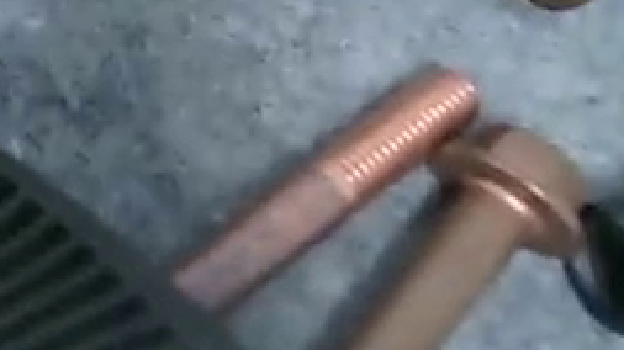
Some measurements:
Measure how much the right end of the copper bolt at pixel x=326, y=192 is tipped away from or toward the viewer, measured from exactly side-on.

Away by 30 degrees

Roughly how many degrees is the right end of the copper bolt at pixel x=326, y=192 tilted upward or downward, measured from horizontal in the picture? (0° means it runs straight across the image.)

Up by 38 degrees

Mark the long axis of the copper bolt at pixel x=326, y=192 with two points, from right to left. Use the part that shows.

x=469, y=79 and x=188, y=302

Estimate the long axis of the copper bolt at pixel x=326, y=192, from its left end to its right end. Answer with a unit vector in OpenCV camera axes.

[0.67, -0.56, 0.49]

